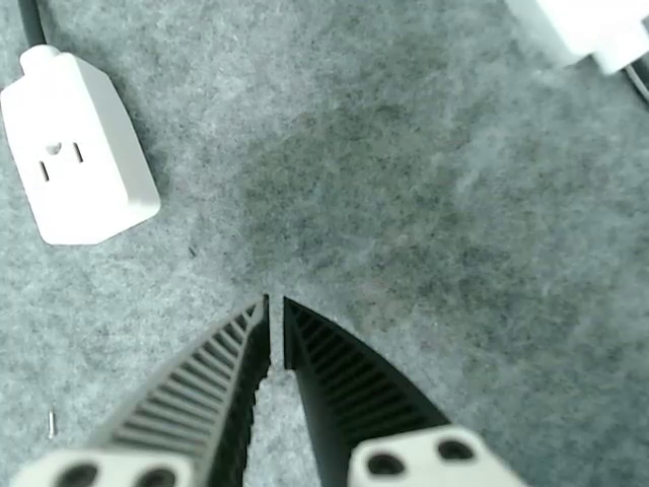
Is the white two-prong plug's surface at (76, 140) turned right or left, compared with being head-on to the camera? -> left
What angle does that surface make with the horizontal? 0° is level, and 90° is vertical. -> 9 degrees
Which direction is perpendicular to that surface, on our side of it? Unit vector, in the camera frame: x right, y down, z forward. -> [-0.20, -0.03, -0.98]
